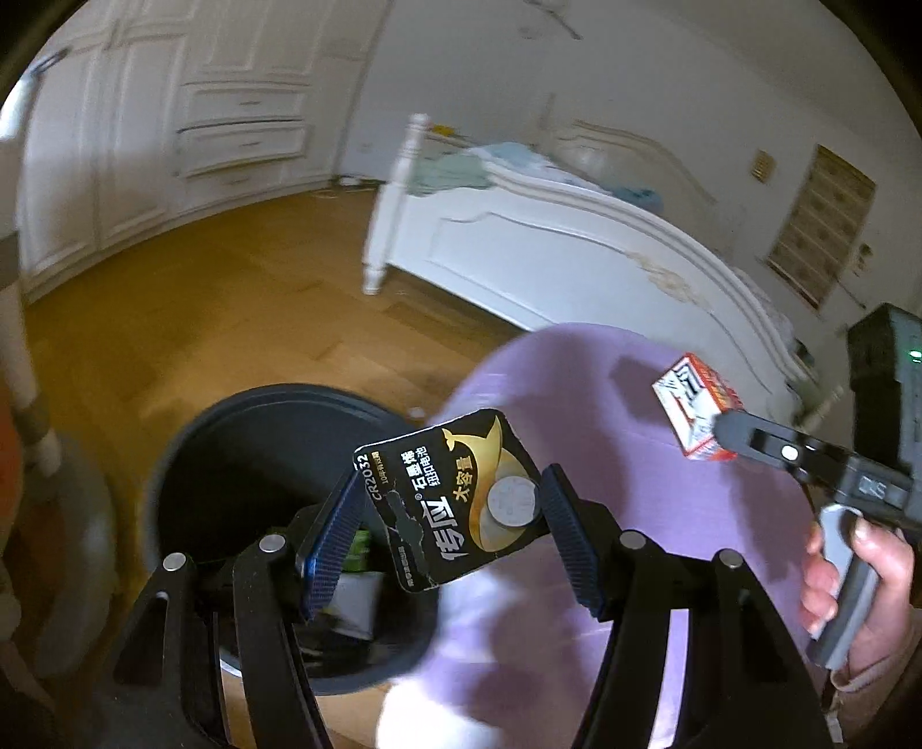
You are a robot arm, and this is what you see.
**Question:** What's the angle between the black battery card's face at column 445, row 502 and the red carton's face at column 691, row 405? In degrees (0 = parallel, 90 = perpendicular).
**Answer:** 64 deg

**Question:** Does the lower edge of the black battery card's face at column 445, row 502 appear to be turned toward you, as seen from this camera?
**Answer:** yes

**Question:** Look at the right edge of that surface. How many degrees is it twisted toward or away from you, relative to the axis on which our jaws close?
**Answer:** toward by 2 deg

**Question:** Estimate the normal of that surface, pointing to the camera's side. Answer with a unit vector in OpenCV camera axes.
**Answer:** x=0.01, y=-0.58, z=-0.82

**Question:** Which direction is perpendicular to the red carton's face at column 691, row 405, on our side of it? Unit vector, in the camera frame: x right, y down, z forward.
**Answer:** x=-0.89, y=-0.21, z=-0.40

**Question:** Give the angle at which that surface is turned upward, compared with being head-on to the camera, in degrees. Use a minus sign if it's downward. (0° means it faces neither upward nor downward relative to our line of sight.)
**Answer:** 10

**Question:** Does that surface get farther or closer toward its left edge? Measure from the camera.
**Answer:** farther

